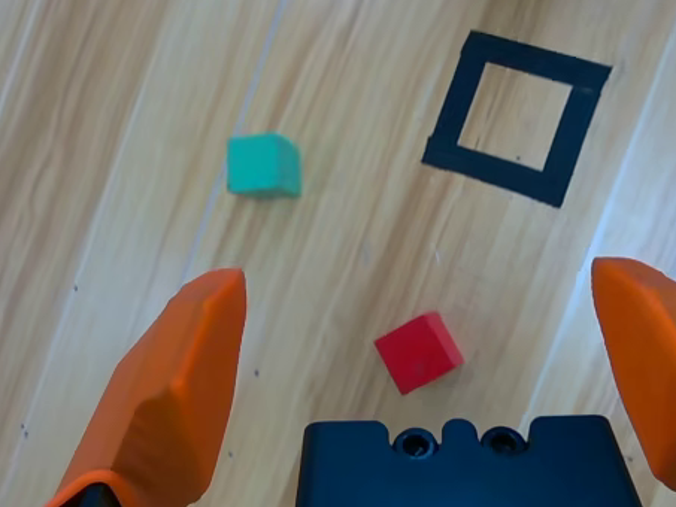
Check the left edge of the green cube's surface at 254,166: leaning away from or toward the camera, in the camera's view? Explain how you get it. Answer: Normal (right, down, forward): [-0.34, -0.07, -0.94]
Result: away
